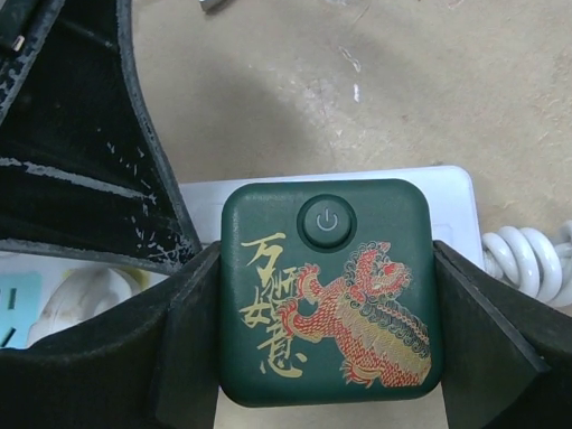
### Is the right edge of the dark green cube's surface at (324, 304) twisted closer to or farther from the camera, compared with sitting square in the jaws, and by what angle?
0°

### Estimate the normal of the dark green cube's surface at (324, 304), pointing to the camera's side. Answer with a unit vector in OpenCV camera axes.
x=-0.09, y=-0.25, z=-0.96

